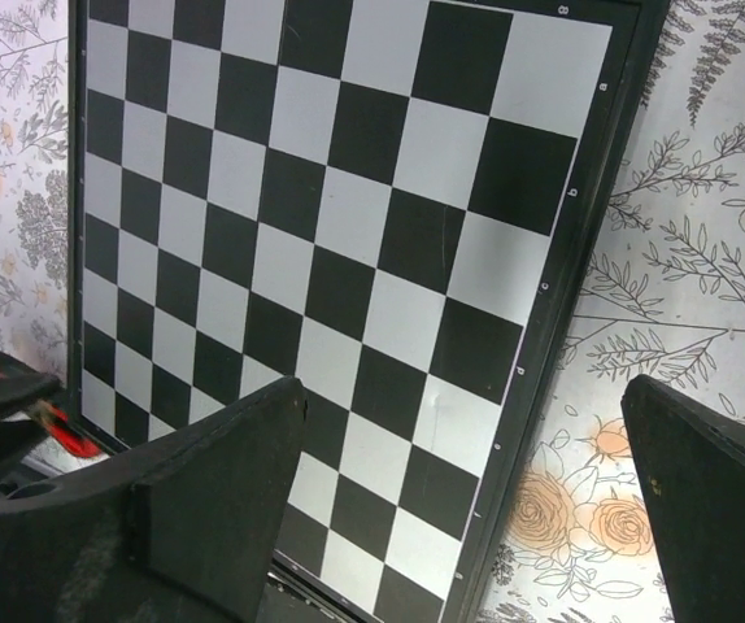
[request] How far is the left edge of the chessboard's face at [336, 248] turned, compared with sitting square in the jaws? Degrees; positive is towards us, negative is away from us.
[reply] -27
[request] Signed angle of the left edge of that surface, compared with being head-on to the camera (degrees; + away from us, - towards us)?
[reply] 40
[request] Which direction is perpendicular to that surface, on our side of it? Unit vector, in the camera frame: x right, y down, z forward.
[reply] x=-0.59, y=0.18, z=-0.78
